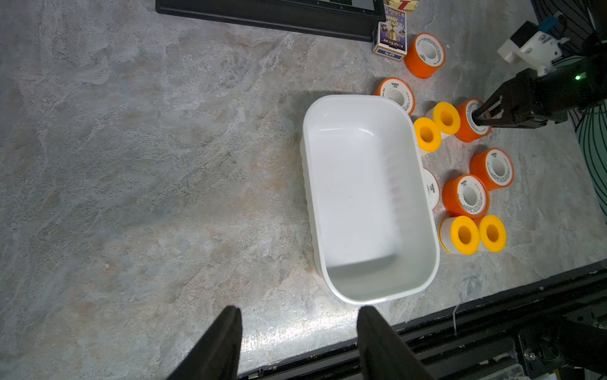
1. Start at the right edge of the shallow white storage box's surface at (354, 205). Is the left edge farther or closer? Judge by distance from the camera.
Closer
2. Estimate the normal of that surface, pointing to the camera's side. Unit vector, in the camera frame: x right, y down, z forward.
x=0.23, y=-0.18, z=-0.96
